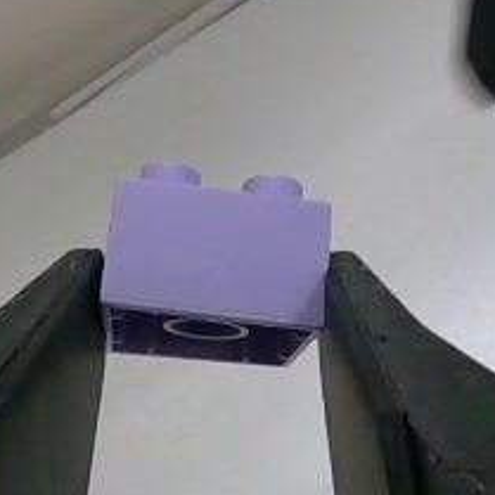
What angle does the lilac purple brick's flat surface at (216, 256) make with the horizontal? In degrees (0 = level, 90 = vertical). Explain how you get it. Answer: Normal (right, down, forward): x=0.09, y=-0.18, z=-0.98
Up: x=-0.19, y=-0.50, z=-0.85
Result: 25°
